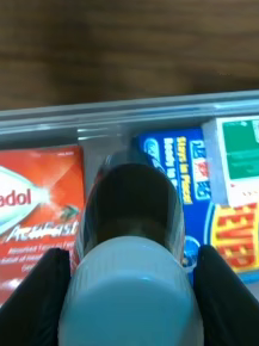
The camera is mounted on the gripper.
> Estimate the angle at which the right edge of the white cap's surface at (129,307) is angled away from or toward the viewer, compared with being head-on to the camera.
Away by 2°
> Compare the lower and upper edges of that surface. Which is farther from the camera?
Lower
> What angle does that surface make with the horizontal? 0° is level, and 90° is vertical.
14°
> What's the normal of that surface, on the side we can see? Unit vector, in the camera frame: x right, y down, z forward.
(0.03, 0.20, -0.98)
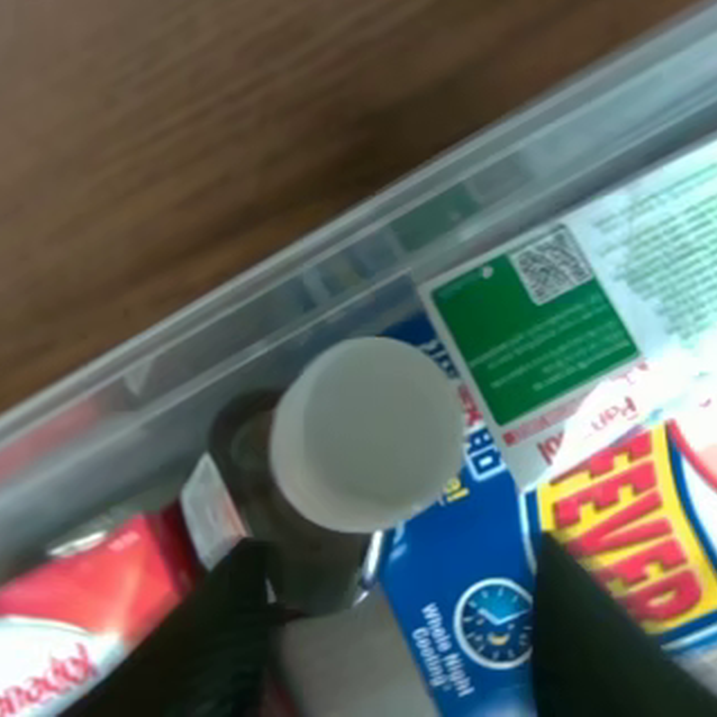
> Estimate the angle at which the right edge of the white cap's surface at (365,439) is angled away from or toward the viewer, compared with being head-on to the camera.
Toward by 2°
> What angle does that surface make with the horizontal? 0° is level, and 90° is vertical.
9°
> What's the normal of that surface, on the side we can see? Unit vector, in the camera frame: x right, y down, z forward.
(-0.05, -0.08, -1.00)
